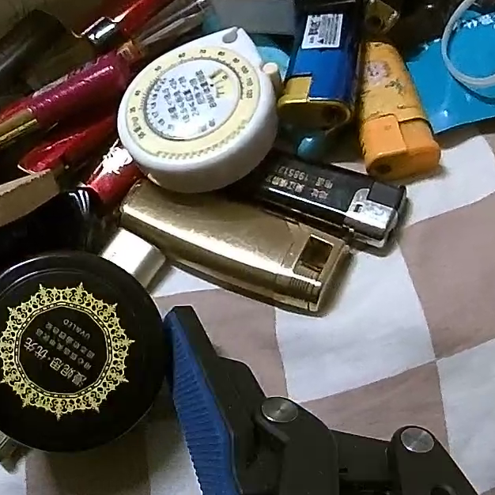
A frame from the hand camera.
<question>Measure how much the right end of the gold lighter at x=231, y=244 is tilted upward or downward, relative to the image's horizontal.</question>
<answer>down by 20°</answer>
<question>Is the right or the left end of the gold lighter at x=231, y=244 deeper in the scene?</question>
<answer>left</answer>
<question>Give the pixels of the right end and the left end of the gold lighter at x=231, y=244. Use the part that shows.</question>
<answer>x=339, y=284 and x=122, y=203</answer>
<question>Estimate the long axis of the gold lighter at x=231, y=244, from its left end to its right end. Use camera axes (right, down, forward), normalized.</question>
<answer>x=0.87, y=0.32, z=-0.36</answer>
